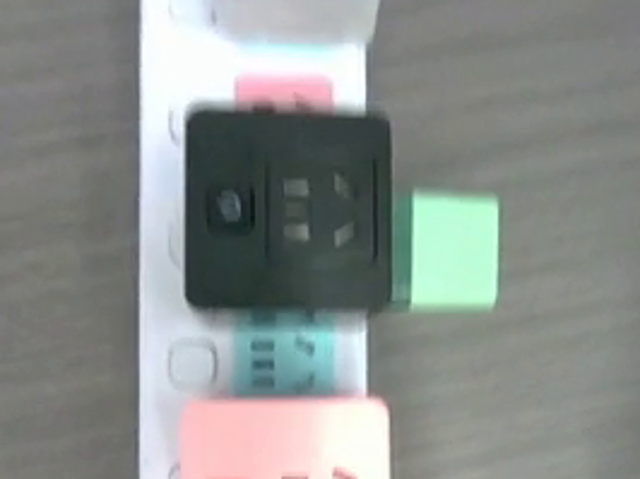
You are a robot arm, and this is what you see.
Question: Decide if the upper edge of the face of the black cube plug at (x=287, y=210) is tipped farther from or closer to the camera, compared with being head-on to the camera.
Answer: Farther from the camera

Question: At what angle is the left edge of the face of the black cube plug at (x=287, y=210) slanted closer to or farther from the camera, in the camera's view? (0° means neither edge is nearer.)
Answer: Closer to the camera by 2°

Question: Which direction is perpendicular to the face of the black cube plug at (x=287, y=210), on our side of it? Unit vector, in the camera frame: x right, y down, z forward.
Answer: (0.07, -0.17, -0.98)

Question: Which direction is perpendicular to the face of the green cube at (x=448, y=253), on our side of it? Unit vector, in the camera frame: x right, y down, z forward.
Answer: (0.09, -0.14, -0.99)

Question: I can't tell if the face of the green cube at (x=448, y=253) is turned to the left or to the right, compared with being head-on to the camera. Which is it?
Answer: To the right

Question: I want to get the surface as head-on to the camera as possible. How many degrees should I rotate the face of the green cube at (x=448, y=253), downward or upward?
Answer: Turn it downward by 7°

